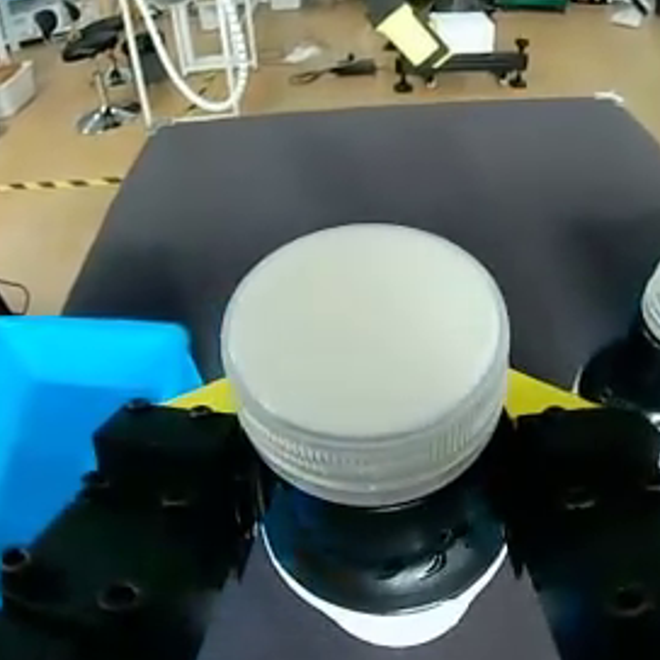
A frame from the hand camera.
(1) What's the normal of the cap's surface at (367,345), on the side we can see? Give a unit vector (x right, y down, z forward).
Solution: x=-0.13, y=-0.50, z=-0.86
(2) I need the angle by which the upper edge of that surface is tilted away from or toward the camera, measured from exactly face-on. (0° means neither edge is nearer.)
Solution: 28 deg away
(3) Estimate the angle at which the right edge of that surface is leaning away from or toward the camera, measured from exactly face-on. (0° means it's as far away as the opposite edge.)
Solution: 5 deg toward
